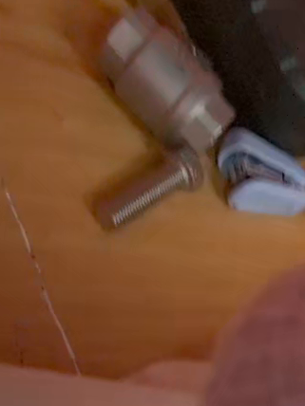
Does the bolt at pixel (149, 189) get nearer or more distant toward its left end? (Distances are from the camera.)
nearer
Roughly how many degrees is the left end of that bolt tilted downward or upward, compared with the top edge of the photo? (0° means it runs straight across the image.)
30 deg downward
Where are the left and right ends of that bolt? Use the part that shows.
(97, 219) and (200, 159)
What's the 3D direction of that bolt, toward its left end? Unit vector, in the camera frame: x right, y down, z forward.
(-0.72, 0.45, -0.53)
